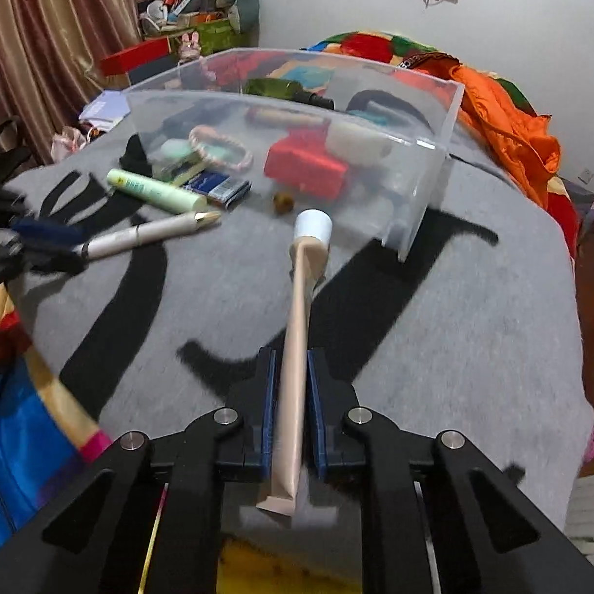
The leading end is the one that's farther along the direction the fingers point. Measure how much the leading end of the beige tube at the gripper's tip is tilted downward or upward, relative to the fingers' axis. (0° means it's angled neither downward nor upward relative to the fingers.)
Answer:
up by 33°
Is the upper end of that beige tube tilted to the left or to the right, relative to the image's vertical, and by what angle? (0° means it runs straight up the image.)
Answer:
right by 7°
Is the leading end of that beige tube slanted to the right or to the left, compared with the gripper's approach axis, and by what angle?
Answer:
right by 9°
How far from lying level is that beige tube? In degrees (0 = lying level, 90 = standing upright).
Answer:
5°
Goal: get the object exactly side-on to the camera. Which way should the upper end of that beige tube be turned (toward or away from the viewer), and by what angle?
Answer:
turn it toward the viewer by 36°
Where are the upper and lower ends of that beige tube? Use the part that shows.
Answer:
<314, 209> and <275, 514>
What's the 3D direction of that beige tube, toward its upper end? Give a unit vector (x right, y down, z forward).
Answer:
[0.11, -0.77, 0.63]
